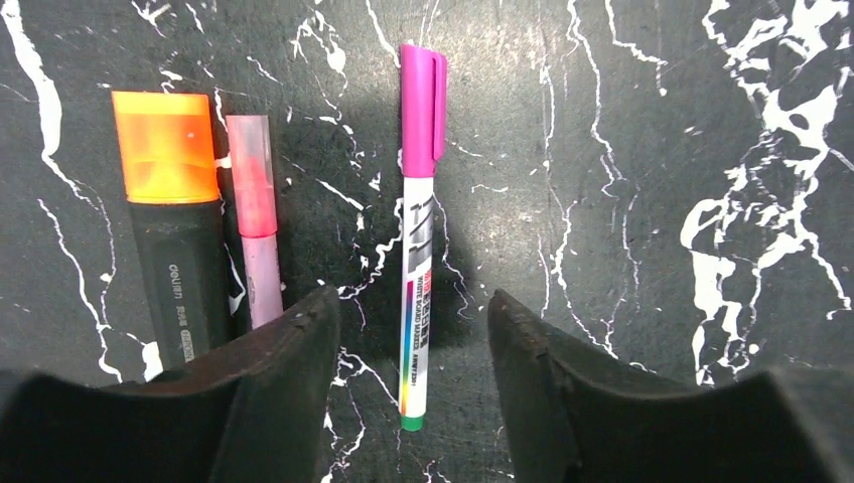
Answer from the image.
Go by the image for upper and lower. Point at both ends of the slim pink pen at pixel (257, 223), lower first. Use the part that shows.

(267, 326) and (247, 116)

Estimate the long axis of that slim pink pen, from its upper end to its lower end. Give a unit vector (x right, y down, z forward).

x=-0.02, y=0.96, z=0.27

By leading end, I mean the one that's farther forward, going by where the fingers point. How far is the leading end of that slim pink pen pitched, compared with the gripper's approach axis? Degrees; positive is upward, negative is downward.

56

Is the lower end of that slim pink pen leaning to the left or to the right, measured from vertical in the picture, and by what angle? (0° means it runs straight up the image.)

5 deg right

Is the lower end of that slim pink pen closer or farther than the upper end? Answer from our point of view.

Farther

